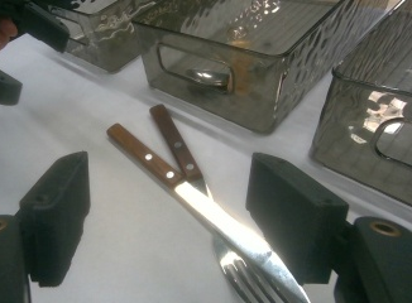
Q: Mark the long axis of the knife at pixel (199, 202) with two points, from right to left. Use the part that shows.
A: (310, 299) and (110, 126)
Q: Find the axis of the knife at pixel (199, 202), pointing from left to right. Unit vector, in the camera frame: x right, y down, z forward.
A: [0.73, 0.52, -0.44]
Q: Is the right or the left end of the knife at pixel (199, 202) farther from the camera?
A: The left end.
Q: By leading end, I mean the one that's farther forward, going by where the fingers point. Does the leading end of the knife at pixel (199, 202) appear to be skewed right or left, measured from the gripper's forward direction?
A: Left.
